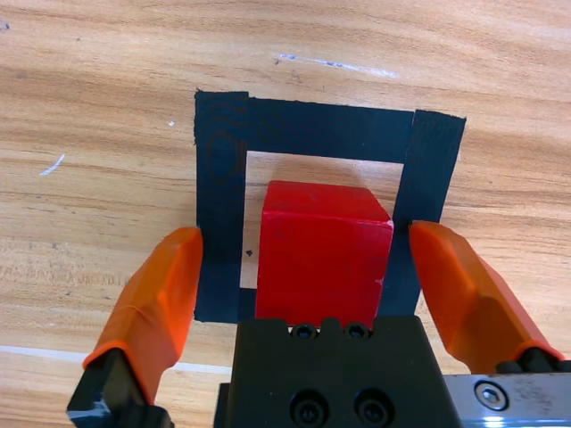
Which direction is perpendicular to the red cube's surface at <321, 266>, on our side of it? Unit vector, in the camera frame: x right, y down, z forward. x=-0.12, y=0.34, z=-0.93
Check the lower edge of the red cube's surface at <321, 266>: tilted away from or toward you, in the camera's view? Away
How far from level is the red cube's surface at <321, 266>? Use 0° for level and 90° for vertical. 6 degrees
